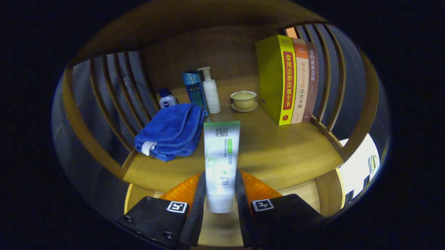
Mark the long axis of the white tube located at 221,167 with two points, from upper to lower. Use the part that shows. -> 222,120 and 219,212
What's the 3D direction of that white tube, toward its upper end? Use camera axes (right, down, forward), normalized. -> (0.02, -0.96, 0.29)
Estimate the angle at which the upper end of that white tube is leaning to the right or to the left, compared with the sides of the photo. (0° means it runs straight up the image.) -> 2 degrees to the right
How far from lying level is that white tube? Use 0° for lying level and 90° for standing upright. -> 35 degrees
